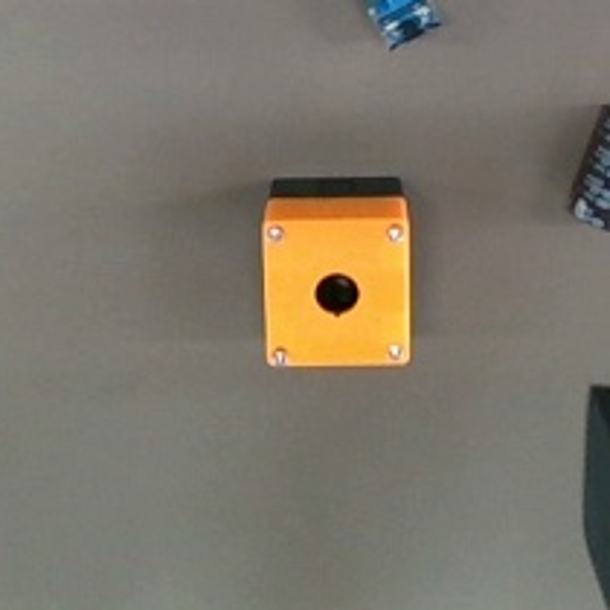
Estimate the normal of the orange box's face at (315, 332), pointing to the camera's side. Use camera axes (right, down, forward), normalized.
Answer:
x=-0.07, y=0.42, z=-0.91
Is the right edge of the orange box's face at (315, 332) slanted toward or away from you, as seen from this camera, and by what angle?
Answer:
4° toward
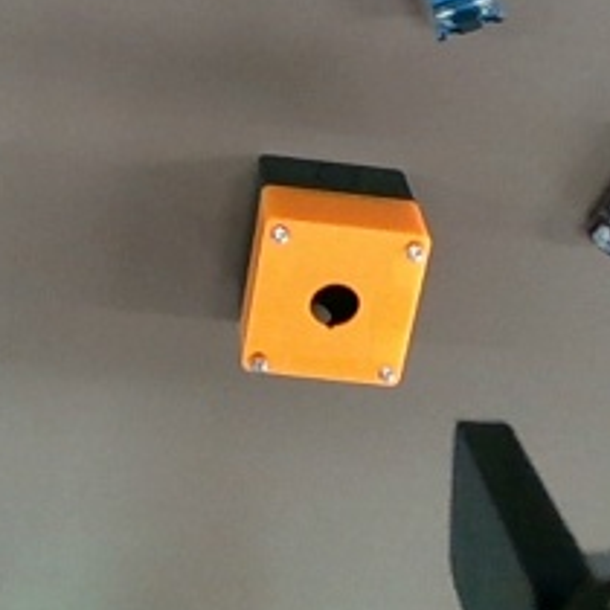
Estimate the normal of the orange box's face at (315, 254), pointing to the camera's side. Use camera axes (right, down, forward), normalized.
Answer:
x=0.06, y=0.54, z=-0.84
